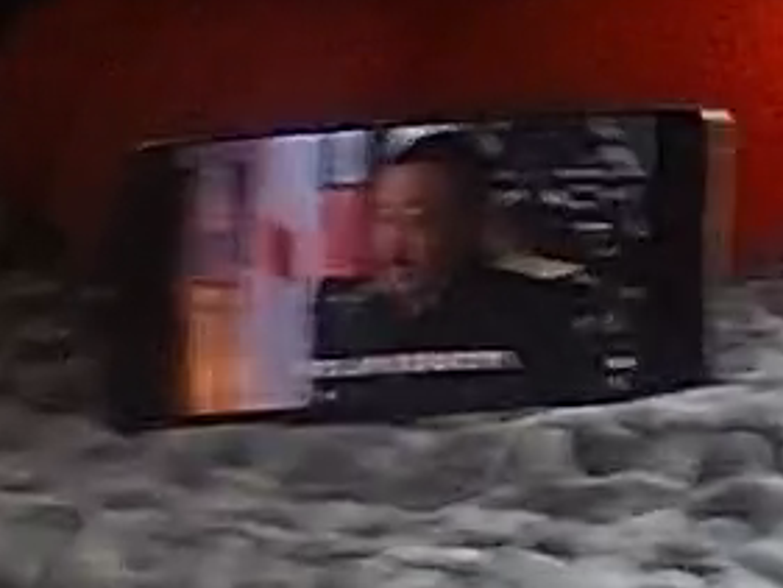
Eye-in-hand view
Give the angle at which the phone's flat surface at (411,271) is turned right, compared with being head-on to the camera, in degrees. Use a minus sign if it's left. -15
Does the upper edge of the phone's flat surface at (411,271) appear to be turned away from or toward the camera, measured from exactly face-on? Away.
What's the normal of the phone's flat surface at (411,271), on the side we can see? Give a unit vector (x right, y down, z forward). x=-0.26, y=-0.20, z=-0.95
